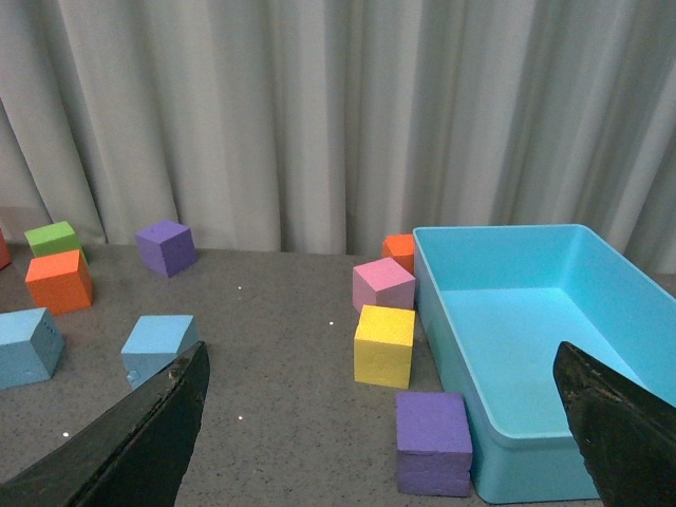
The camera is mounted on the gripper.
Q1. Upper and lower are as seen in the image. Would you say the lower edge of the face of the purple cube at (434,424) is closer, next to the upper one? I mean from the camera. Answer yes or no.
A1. yes

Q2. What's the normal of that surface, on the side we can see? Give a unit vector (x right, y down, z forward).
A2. x=-0.03, y=-0.86, z=-0.51

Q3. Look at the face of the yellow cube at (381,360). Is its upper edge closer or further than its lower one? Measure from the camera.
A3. closer

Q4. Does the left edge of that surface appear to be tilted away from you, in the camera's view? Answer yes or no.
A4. yes

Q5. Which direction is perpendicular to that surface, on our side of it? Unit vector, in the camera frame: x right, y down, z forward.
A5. x=-0.23, y=0.48, z=-0.85

